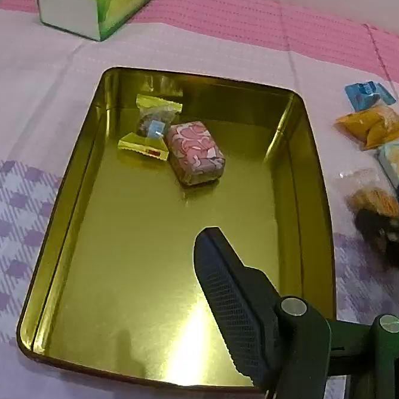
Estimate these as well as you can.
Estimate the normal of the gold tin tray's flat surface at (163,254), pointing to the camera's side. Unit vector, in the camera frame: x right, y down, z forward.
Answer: x=0.19, y=-0.53, z=-0.82
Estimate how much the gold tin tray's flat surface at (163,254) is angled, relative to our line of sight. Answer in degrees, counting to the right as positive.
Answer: 8
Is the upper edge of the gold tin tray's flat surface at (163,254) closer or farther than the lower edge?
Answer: Farther
